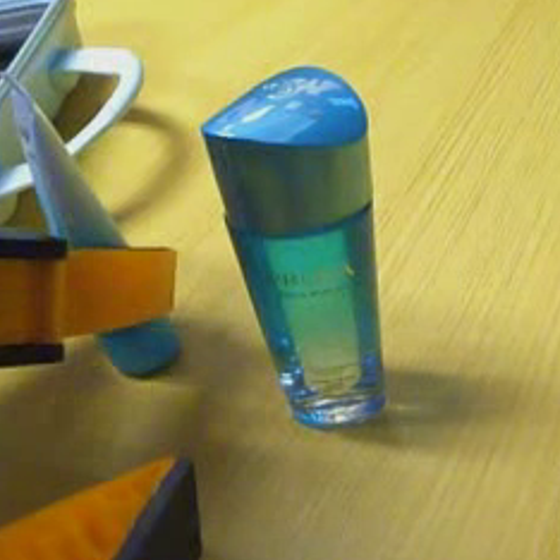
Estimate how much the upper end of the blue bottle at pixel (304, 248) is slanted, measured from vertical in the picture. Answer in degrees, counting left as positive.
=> 9
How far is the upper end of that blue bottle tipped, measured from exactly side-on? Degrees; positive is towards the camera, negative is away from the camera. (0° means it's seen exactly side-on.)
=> 46
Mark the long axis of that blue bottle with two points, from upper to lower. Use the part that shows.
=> (278, 70) and (335, 425)
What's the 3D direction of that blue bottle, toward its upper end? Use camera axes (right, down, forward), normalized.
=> x=-0.12, y=-0.70, z=-0.70
